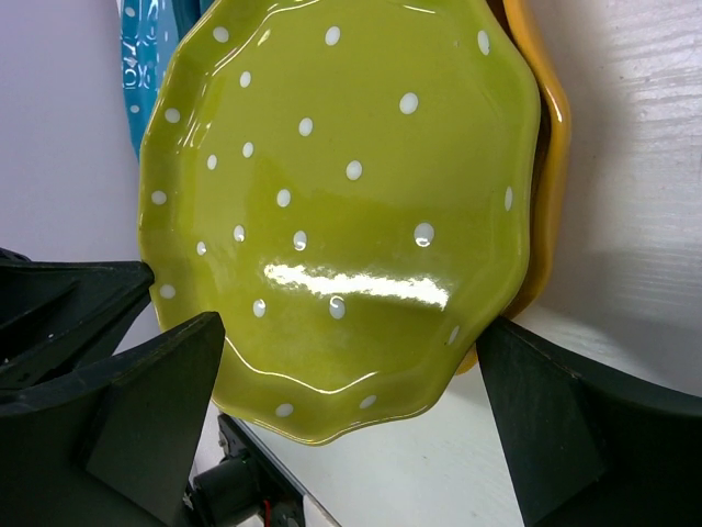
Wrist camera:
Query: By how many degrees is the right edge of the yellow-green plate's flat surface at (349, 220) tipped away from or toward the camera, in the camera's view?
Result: 35 deg toward
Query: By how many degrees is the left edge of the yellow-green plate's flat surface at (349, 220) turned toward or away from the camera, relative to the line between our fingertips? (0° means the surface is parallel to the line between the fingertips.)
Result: 34 deg away
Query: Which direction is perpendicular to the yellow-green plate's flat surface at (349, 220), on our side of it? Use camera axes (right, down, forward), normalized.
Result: (-0.57, 0.01, -0.82)
